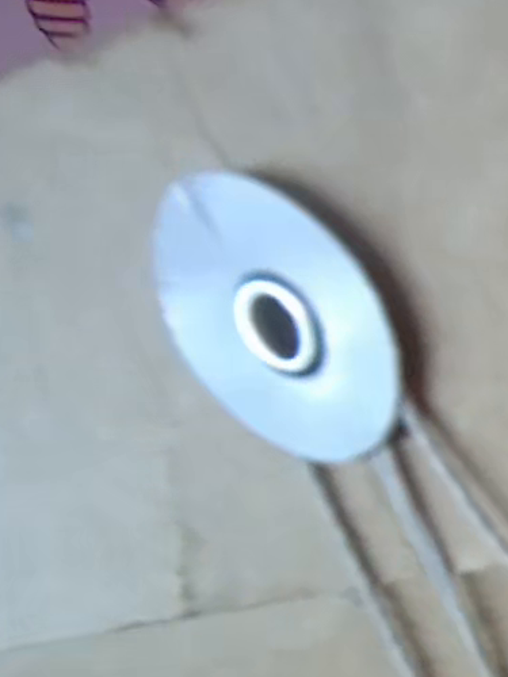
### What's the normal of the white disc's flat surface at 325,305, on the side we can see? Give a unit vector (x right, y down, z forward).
x=-0.75, y=0.27, z=-0.60

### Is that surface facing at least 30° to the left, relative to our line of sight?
Yes

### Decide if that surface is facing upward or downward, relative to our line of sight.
Down

